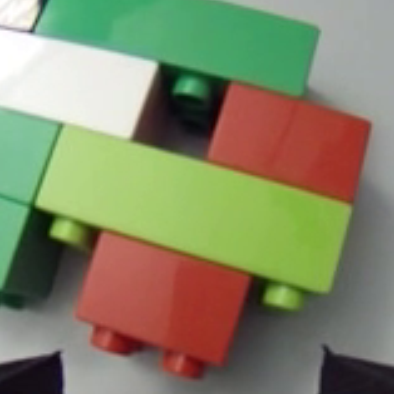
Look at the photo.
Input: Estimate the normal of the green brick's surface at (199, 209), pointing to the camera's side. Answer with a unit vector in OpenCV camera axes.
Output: [-0.05, -0.23, -0.97]
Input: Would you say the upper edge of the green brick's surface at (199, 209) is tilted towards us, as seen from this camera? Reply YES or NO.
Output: NO
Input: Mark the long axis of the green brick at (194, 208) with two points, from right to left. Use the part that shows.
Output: (340, 254) and (47, 163)
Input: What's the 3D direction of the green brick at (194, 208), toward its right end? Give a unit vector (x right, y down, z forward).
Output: [0.95, 0.29, -0.12]
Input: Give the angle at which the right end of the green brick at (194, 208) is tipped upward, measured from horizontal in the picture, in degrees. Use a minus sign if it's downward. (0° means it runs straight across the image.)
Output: -17
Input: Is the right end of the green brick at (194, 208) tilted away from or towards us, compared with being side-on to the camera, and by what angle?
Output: Towards us by 7 degrees
